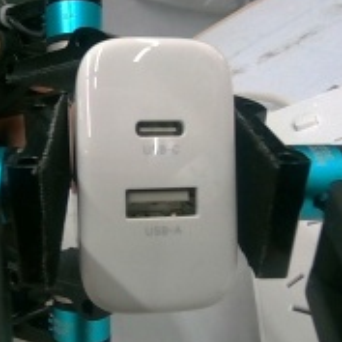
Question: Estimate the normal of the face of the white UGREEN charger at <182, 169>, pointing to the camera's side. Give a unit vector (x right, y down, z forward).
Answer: (0.25, 0.04, -0.97)

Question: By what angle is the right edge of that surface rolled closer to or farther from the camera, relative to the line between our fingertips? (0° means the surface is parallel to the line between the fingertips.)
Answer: 6 degrees farther

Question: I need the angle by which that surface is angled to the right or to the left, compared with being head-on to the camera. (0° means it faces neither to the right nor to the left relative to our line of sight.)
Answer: 16 degrees right

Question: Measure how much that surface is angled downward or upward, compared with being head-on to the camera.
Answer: 2 degrees down

